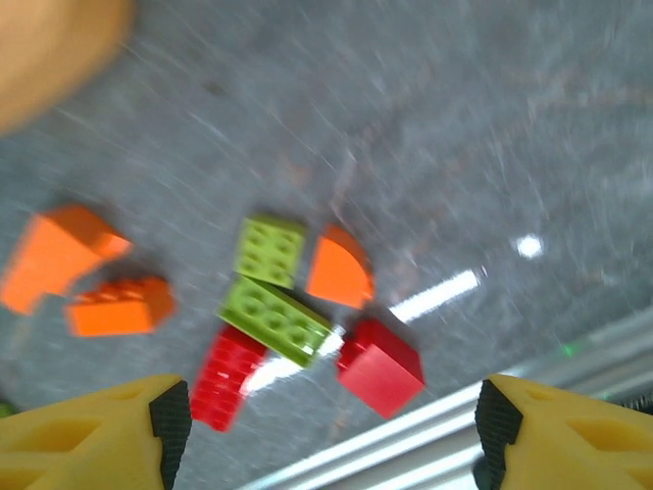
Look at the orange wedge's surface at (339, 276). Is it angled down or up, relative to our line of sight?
down
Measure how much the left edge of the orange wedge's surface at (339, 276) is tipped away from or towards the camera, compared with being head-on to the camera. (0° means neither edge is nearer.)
4 deg away
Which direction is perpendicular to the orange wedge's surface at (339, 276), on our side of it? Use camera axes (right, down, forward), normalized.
[-0.09, 0.24, -0.97]
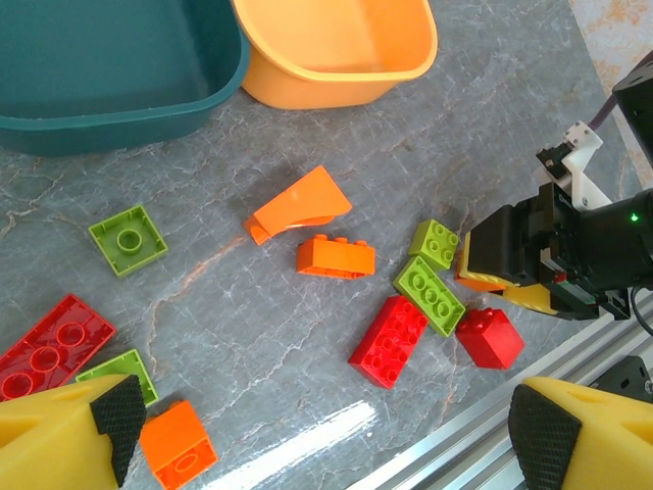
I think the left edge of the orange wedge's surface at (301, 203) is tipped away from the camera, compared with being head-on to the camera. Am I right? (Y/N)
N
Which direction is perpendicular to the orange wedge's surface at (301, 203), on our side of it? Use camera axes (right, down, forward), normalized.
[0.43, -0.18, -0.89]
